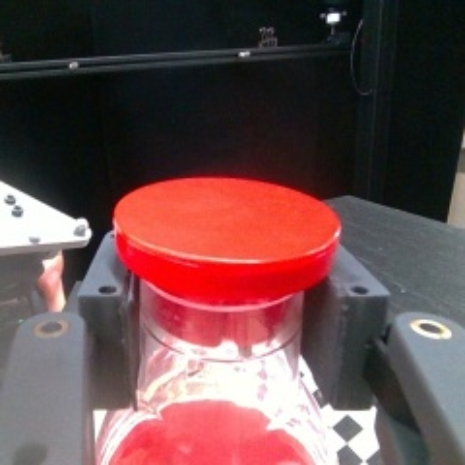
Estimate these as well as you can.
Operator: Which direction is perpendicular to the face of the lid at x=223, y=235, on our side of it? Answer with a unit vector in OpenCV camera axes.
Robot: (0.08, -0.91, -0.41)
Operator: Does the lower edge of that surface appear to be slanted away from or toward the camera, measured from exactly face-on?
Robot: toward
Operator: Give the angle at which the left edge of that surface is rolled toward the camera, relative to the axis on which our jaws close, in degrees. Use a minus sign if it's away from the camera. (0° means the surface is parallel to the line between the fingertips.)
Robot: 1
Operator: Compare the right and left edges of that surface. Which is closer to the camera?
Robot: left
